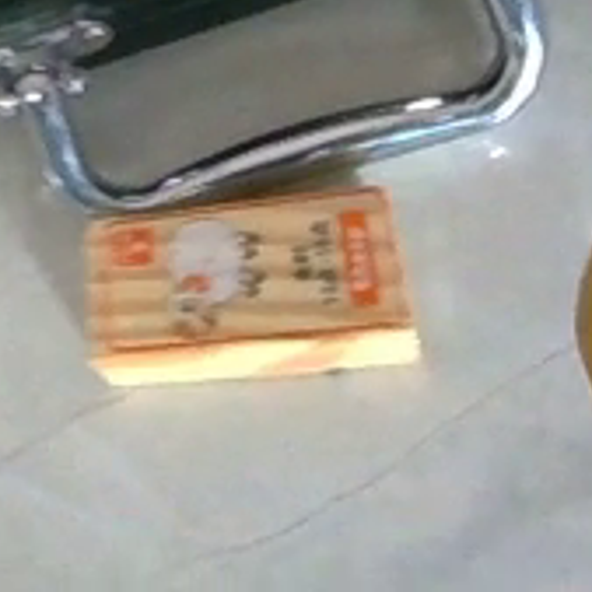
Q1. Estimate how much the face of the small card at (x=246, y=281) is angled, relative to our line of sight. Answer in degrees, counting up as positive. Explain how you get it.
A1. Normal (right, down, forward): x=-0.18, y=-0.35, z=-0.92
Result: 21

